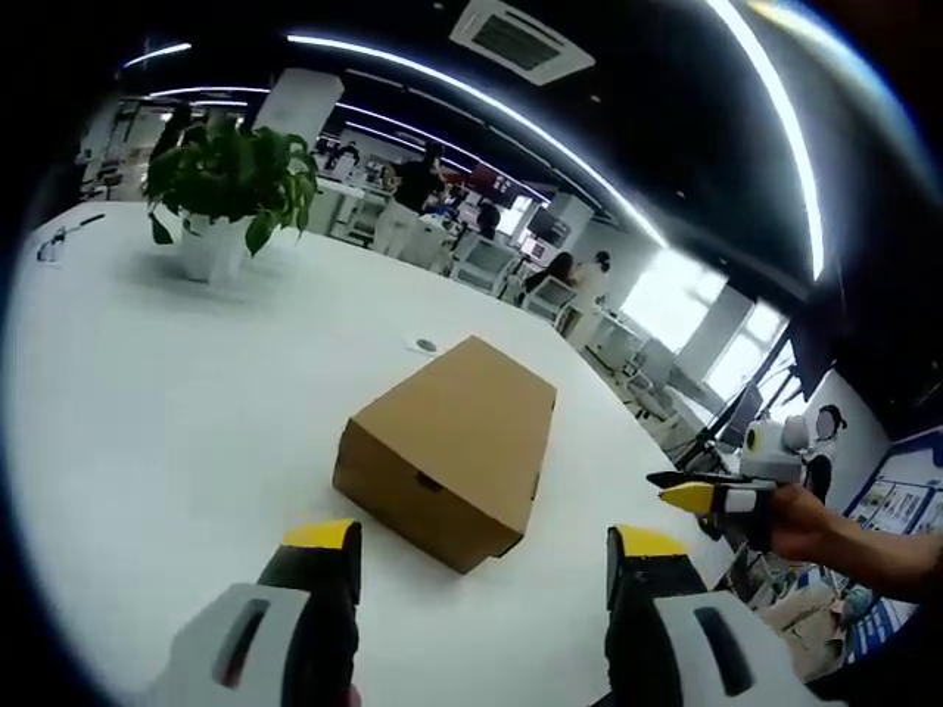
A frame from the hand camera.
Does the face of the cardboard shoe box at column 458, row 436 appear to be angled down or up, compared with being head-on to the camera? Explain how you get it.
Normal (right, down, forward): (0.46, -0.80, -0.38)
Result: up
